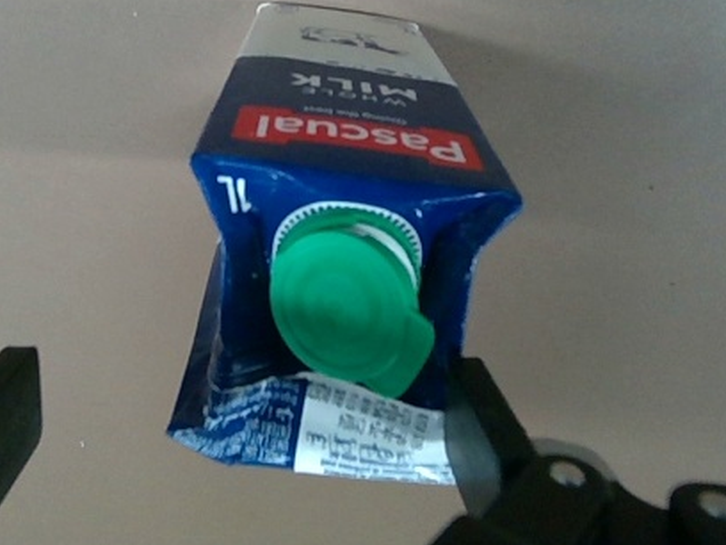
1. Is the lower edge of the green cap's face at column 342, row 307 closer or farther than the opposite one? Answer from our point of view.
farther
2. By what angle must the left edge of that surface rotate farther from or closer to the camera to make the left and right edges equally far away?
turn it 2° closer to the camera
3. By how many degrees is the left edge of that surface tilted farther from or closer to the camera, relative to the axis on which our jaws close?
6° farther
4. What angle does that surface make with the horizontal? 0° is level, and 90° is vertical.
9°
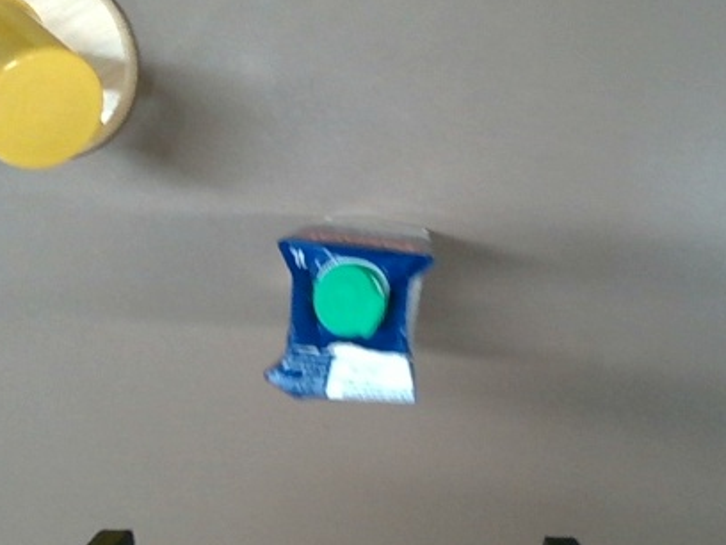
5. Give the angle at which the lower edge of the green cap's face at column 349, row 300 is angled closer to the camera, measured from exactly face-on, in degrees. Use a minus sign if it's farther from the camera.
-2
